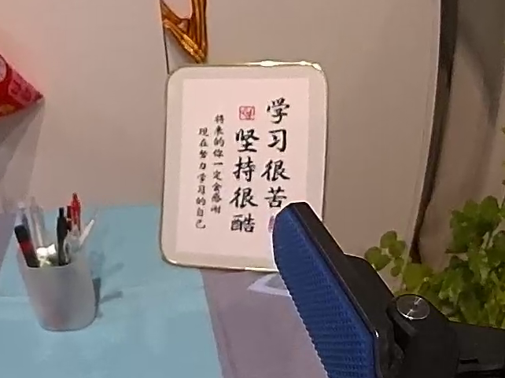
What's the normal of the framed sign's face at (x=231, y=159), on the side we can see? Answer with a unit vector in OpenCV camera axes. x=-0.10, y=0.11, z=-0.99
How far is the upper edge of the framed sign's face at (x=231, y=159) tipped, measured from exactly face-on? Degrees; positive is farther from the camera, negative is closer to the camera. -3
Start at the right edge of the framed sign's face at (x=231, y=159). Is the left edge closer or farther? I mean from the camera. Farther.
